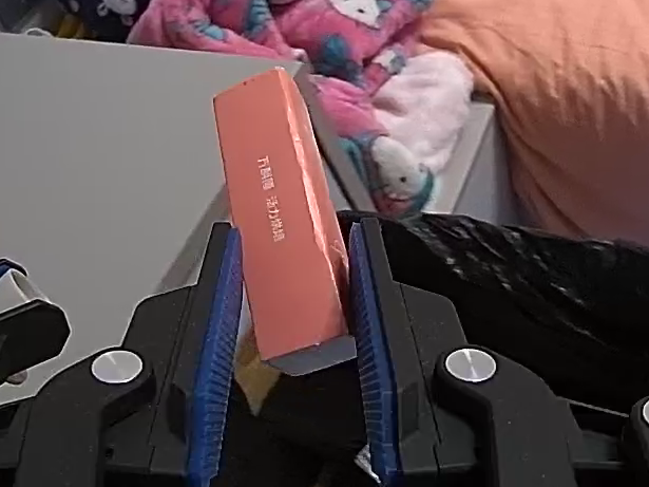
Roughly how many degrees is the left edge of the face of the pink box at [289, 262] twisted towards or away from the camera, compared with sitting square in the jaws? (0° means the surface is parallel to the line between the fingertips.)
17 deg away
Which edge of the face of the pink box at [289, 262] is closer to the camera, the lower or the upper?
Lower
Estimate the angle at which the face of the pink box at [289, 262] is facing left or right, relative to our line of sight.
18 deg left
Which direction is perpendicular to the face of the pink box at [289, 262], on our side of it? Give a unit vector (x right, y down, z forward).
(-0.25, -0.29, -0.92)
